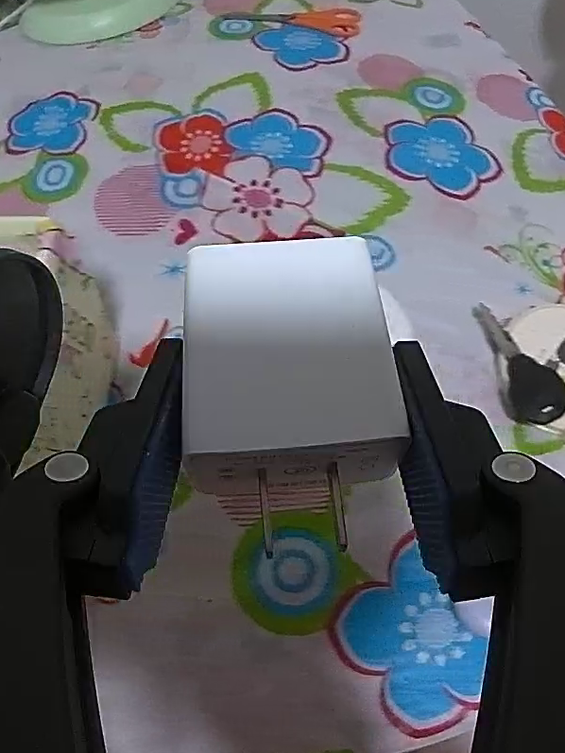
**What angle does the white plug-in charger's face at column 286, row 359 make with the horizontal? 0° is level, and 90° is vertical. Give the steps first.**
Normal (right, down, forward): [-0.04, -0.45, -0.89]
Up: [-0.01, -0.45, -0.89]
Result: 2°

